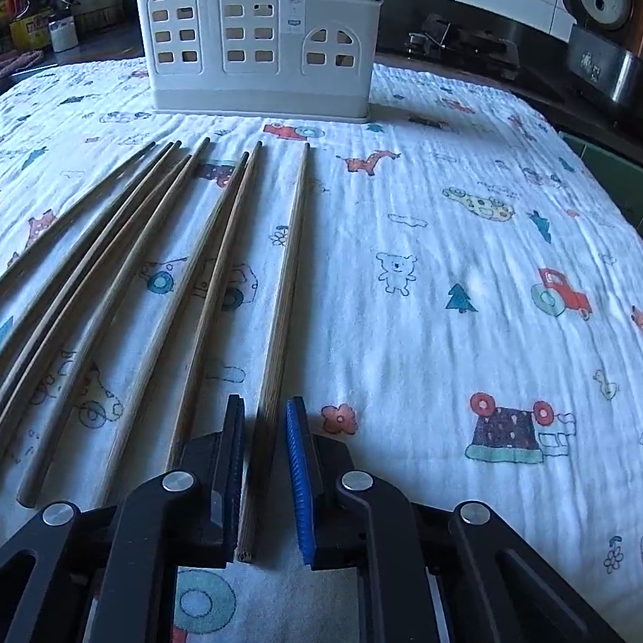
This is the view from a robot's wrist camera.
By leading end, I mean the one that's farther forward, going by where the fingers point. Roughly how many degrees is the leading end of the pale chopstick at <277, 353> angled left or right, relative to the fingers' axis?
11 degrees right

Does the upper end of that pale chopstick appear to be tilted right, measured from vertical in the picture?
Yes

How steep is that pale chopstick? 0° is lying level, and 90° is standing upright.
1 degree

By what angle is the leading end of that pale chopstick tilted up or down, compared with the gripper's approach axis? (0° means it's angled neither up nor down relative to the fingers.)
37 degrees up

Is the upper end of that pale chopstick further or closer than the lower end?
Further

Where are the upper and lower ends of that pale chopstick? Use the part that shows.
<306, 144> and <243, 561>

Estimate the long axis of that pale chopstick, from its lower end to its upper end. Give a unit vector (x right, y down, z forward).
[0.05, -0.79, 0.61]

